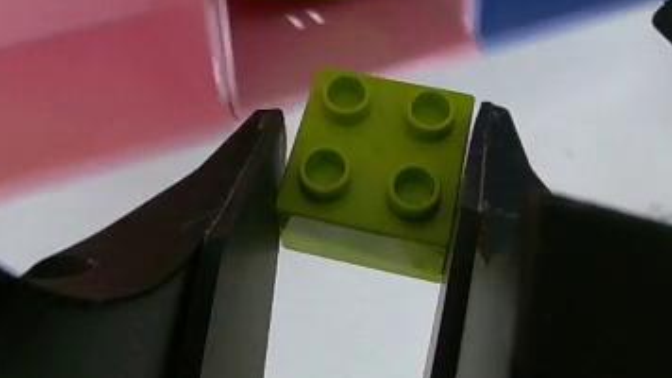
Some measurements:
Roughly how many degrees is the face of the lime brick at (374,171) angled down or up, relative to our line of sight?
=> 23° up.
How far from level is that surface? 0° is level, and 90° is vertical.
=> 62°.
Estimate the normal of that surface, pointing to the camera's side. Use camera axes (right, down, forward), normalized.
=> x=-0.01, y=-0.38, z=-0.93
